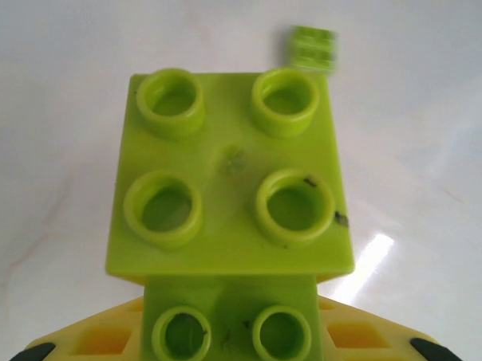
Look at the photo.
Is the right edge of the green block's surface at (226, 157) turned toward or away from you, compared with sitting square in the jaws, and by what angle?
away from me by 1°

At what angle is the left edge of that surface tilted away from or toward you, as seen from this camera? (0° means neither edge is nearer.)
0°

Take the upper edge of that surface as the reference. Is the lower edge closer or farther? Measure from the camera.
closer

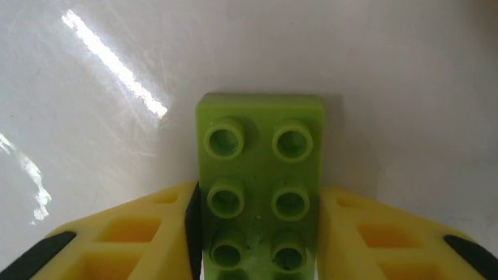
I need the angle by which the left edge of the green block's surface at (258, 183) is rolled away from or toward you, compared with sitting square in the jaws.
away from me by 2°

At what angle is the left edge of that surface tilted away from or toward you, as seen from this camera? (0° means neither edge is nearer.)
away from me by 1°

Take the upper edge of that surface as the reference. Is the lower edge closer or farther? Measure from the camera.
farther

